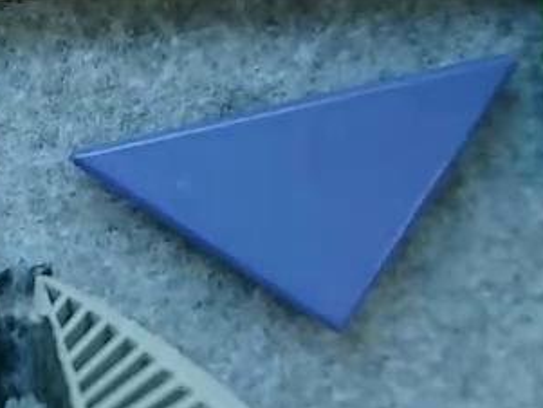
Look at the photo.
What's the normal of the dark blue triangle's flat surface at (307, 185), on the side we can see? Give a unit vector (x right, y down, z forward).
x=0.08, y=-0.03, z=-1.00
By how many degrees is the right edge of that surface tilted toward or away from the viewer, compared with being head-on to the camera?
7° away
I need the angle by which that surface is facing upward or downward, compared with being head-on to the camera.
3° up
